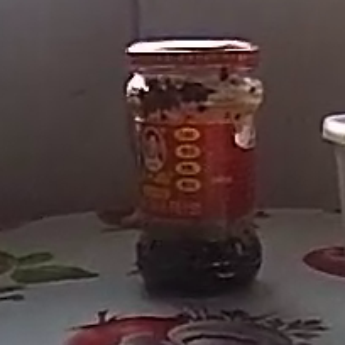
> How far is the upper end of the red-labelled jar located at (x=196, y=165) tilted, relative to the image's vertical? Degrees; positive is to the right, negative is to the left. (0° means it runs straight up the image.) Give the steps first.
Ends: upper (x=185, y=39); lower (x=206, y=293)
Result: -5
